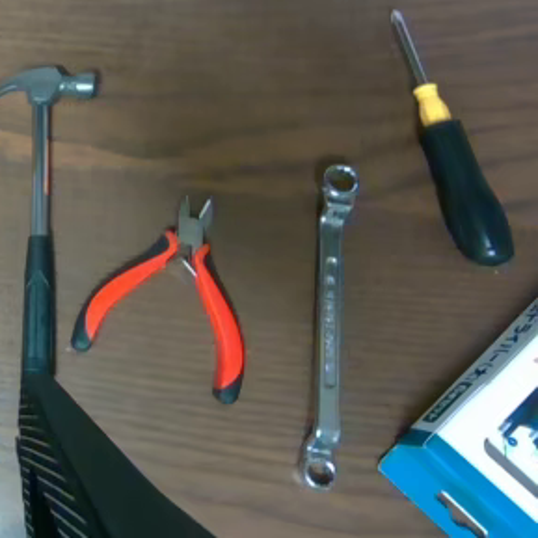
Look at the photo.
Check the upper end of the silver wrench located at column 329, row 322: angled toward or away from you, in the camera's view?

away from me

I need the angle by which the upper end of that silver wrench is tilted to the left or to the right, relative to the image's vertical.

to the right by 2°

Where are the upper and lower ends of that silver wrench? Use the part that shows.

column 334, row 164 and column 322, row 491

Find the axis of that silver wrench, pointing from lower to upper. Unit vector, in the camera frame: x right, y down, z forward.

x=0.08, y=-0.98, z=0.20

